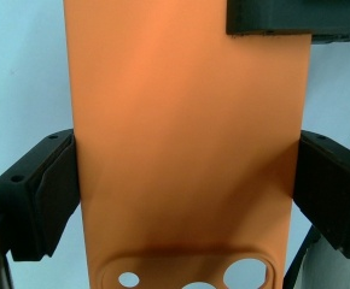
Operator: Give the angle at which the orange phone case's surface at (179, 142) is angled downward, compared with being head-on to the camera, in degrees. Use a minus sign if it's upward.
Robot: 14
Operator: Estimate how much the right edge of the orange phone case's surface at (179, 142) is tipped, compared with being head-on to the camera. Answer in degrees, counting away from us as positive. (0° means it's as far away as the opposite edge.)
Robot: 3
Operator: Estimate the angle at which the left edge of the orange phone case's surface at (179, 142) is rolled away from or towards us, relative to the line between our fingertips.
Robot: 1 deg towards
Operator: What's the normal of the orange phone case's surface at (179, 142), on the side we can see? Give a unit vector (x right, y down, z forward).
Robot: [0.04, 0.24, -0.97]
